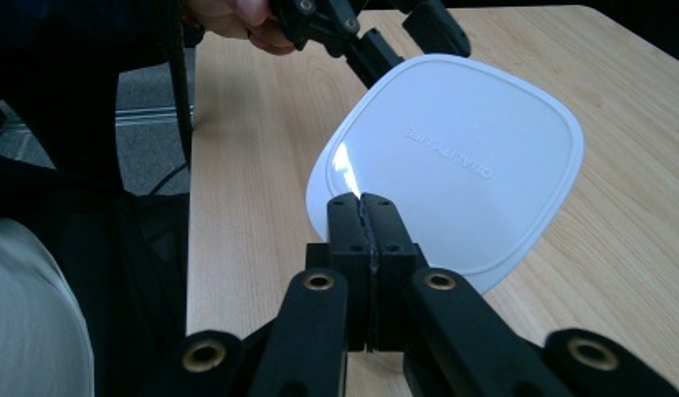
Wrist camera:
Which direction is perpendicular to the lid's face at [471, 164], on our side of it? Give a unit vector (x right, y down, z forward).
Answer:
(-0.07, -0.29, -0.95)
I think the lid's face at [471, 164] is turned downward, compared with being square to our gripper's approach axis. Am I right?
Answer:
no
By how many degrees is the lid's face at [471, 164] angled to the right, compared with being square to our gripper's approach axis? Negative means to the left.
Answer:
-8
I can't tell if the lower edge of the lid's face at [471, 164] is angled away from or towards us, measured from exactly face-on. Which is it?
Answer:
towards
